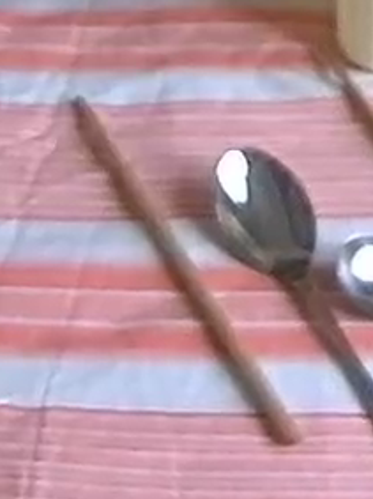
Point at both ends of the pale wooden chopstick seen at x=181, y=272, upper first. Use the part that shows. x=75, y=96 and x=294, y=444
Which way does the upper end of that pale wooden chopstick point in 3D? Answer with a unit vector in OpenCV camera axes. [-0.40, -0.65, 0.65]
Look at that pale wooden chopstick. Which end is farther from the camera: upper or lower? the upper end
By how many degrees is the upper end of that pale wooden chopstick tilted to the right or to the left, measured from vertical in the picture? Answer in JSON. {"direction": "left", "degrees": 32}
